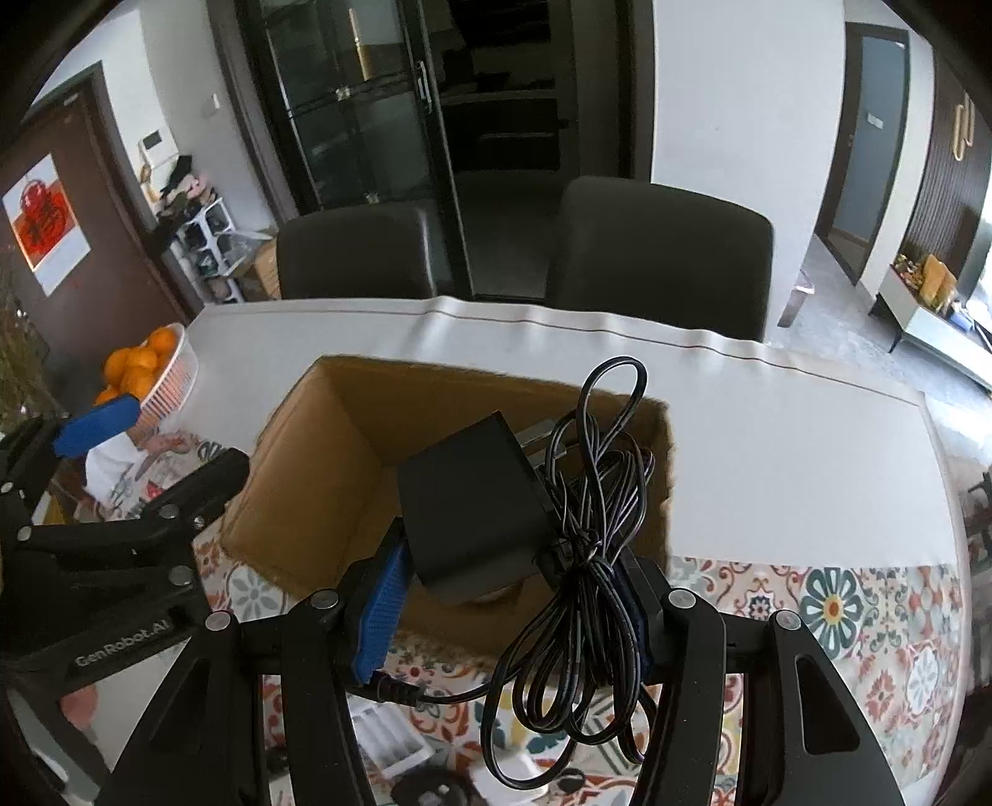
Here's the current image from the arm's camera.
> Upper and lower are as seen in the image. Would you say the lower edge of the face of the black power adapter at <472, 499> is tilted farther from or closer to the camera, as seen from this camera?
closer to the camera
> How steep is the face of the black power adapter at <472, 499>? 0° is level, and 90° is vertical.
11 degrees
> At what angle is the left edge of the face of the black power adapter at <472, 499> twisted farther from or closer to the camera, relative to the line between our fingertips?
15 degrees farther from the camera
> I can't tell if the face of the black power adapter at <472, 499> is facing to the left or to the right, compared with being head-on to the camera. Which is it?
to the left
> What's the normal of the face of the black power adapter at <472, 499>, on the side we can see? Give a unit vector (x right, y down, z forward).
(-0.27, -0.69, -0.67)
